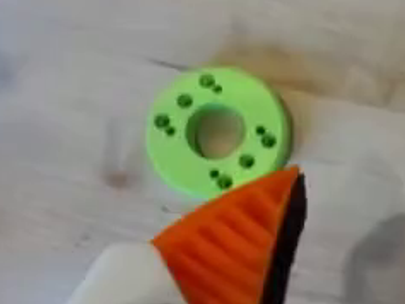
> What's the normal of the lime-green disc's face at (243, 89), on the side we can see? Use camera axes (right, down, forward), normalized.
[-0.28, -0.20, -0.94]
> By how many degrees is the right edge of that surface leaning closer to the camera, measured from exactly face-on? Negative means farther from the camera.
13
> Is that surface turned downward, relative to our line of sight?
Nope
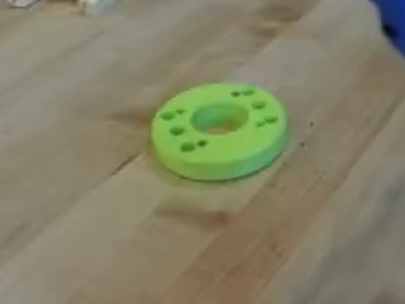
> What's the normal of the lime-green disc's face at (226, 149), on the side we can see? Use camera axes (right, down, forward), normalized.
[-0.13, -0.76, -0.64]
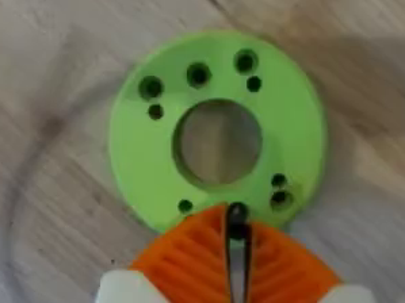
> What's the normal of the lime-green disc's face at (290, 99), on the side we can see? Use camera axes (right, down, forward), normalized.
[-0.01, 0.09, -1.00]
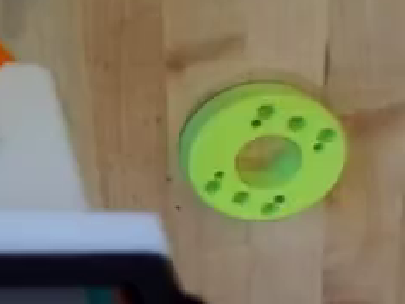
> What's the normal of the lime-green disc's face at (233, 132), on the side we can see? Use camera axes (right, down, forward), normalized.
[0.34, 0.52, -0.79]
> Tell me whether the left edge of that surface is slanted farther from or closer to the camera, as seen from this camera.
Closer
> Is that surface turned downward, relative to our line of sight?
Yep
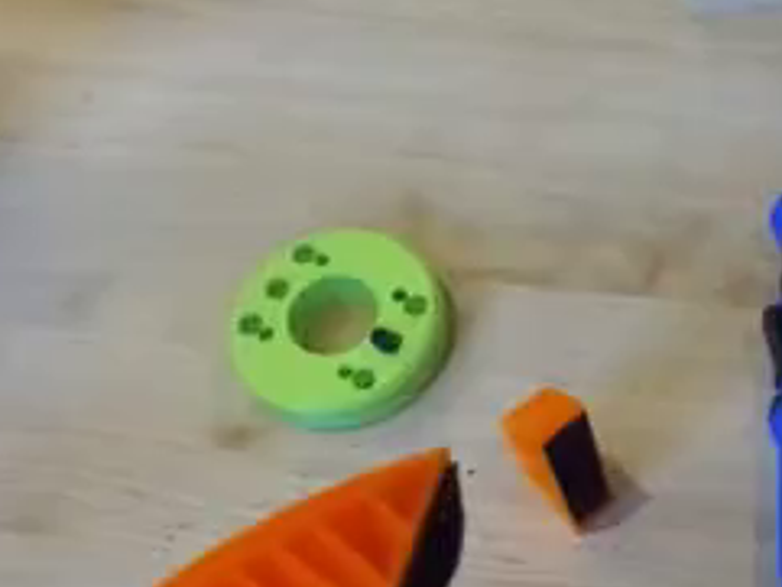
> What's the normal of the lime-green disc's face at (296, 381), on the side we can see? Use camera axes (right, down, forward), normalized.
[-0.28, -0.52, -0.81]
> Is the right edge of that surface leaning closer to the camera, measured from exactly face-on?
Yep
